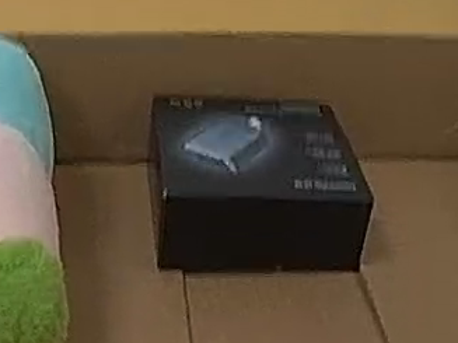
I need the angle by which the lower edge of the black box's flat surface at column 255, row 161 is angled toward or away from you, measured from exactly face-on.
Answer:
59 degrees toward me
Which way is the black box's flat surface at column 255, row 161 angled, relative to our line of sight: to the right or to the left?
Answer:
to the right
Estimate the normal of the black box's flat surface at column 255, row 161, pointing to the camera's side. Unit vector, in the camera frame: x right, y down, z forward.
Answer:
[0.12, -0.84, -0.53]
